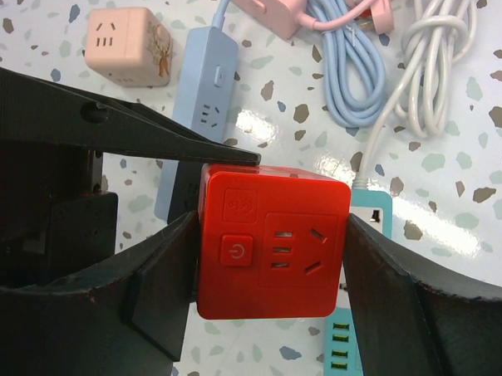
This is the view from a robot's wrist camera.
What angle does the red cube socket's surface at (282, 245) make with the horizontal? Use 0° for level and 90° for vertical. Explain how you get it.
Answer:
Normal (right, down, forward): (0.14, 0.11, -0.98)
Up: (-0.21, -0.07, -0.97)
Result: 23°
